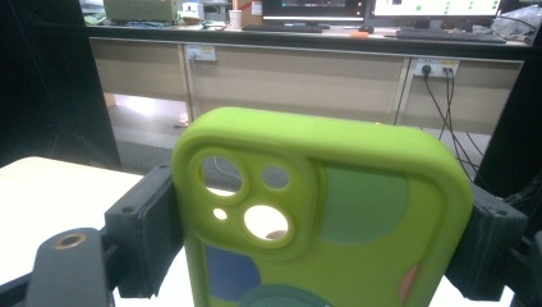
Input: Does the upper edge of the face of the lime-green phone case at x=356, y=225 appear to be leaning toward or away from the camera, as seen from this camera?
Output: toward the camera
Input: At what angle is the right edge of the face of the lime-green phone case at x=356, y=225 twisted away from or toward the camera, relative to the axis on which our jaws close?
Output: 11° toward the camera
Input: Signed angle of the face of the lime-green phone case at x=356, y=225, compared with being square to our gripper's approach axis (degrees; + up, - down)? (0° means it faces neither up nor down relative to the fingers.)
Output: -4
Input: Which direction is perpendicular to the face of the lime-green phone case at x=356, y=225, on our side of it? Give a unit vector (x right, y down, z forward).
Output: x=-0.19, y=0.36, z=-0.91
